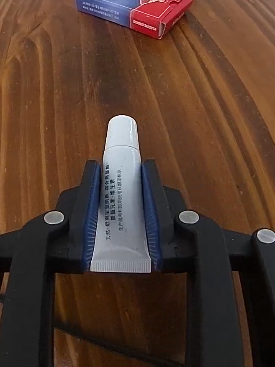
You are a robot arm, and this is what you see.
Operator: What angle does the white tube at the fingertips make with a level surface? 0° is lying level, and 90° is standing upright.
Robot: 18°
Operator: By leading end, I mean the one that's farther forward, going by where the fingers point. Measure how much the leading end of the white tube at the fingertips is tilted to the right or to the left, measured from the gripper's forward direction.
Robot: right by 1°
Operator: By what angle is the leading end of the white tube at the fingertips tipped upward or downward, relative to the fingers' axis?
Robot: up by 17°
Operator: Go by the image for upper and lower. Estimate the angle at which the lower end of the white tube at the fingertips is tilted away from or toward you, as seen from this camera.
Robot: toward by 41°
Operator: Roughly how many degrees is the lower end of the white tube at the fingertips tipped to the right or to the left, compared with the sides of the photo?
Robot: 0°
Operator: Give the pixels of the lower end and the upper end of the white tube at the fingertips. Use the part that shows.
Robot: column 121, row 273 and column 121, row 115
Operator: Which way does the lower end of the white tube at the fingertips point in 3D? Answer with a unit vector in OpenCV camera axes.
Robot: (0.05, 0.78, -0.63)
